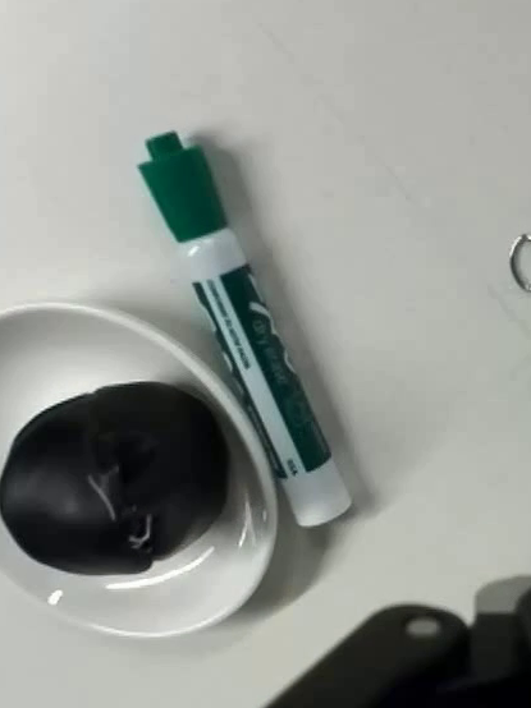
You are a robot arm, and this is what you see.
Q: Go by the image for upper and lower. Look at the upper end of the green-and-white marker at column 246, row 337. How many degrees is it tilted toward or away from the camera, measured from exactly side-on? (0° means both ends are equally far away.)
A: toward by 8°
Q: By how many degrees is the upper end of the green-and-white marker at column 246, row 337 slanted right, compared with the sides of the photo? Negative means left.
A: -24
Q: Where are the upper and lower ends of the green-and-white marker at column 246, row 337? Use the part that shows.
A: column 159, row 135 and column 327, row 521
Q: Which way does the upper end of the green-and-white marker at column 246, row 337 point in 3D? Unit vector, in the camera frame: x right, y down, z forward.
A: (-0.38, -0.91, -0.15)
